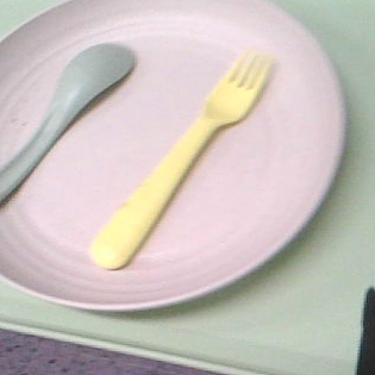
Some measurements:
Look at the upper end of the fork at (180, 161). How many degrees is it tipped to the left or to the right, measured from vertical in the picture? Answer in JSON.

{"direction": "right", "degrees": 38}

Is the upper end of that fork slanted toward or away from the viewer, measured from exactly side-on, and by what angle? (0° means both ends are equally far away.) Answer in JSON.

{"direction": "away", "degrees": 27}

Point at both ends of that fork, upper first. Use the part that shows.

(265, 53) and (99, 265)

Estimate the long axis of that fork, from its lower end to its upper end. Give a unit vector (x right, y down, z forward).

[0.55, -0.73, 0.41]

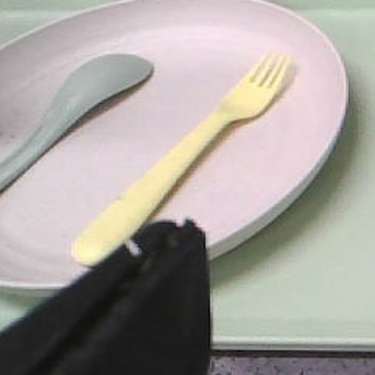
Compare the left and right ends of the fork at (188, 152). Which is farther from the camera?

the right end

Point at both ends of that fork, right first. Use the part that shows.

(288, 56) and (77, 260)

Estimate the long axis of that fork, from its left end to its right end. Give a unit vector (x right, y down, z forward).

[0.62, -0.66, 0.43]

